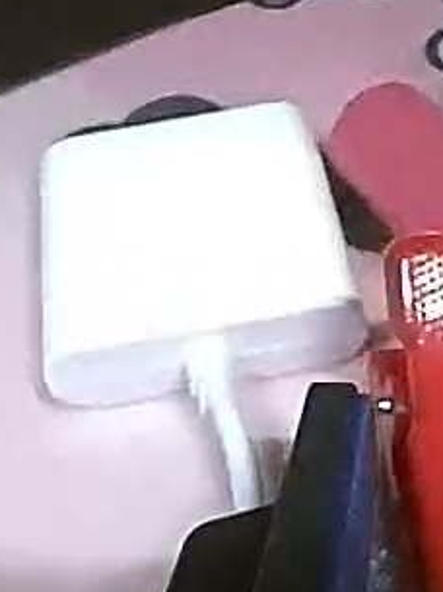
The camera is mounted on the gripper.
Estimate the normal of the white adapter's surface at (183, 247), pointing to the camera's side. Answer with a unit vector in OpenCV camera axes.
[-0.13, -0.62, -0.77]
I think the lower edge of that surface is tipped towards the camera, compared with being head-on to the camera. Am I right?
yes
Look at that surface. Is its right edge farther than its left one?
no
